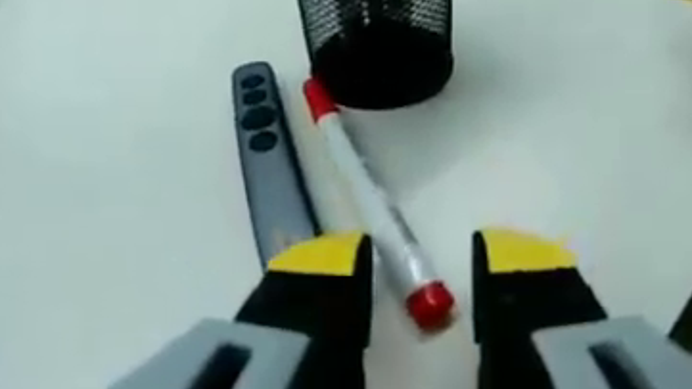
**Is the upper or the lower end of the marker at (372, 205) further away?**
upper

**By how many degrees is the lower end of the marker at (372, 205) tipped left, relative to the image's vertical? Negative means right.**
-29

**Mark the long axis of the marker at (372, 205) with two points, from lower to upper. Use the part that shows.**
(444, 325) and (309, 79)

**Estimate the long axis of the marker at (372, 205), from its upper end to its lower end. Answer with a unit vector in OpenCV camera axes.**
[0.34, 0.73, -0.60]

